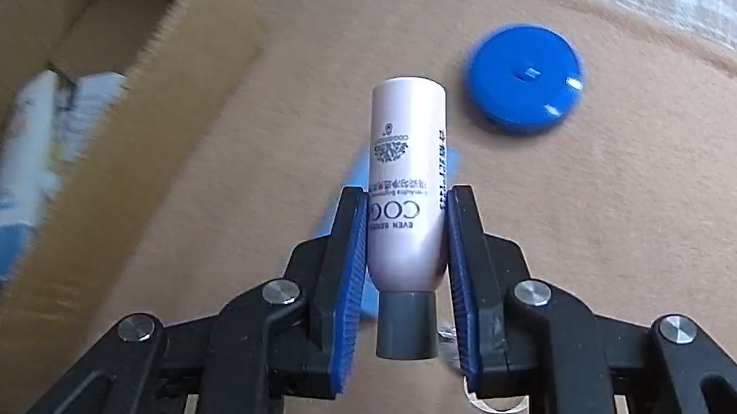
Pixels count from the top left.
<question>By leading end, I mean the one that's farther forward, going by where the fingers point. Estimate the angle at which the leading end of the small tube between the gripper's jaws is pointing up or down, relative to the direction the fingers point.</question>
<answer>50° up.</answer>
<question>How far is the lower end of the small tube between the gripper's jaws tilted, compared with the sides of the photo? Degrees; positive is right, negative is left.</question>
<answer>0</answer>
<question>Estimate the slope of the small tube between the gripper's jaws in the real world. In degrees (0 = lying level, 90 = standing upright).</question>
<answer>5°.</answer>
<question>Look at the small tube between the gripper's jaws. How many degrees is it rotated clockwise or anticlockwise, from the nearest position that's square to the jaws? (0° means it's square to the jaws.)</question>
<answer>0°.</answer>
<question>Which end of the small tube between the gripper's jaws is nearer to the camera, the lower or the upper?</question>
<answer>The lower end.</answer>
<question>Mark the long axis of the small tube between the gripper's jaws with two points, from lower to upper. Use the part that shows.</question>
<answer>[406, 359] and [407, 77]</answer>
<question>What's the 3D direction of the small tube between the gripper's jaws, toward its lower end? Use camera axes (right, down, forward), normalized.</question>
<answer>x=-0.03, y=0.99, z=-0.17</answer>
